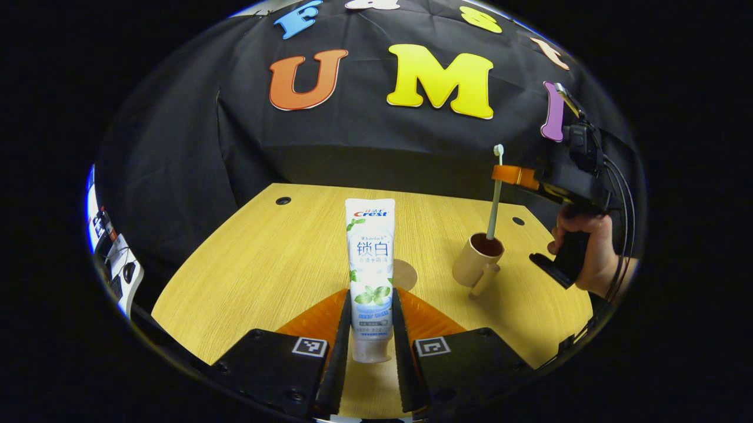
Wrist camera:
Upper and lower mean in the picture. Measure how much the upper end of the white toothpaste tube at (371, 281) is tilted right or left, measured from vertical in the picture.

0 degrees.

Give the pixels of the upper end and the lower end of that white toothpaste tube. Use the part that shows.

(371, 198) and (372, 363)

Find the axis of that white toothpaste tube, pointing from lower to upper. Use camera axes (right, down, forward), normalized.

[0.00, -0.98, 0.22]

